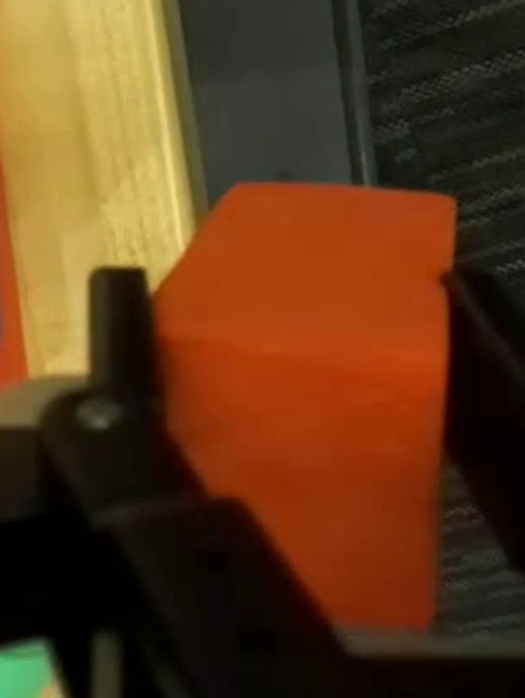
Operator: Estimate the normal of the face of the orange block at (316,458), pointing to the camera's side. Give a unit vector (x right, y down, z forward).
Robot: [-0.10, 0.46, -0.88]
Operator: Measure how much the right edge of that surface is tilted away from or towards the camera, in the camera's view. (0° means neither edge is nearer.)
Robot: 4 degrees towards the camera
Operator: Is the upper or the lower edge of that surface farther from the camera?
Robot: The lower edge
